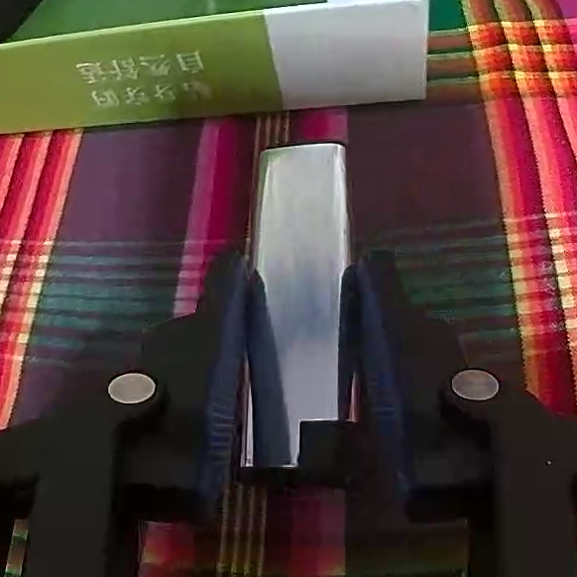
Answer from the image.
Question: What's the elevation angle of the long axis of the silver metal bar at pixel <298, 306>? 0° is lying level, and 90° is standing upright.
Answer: 3 degrees.

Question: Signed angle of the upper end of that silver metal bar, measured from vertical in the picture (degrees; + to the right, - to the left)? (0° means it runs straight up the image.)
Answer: 3

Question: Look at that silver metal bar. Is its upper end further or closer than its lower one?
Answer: Further.

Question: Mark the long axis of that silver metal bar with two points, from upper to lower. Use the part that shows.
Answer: <308, 142> and <288, 470>

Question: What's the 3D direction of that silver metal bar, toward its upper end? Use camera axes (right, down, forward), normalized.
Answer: x=0.06, y=-0.90, z=0.43

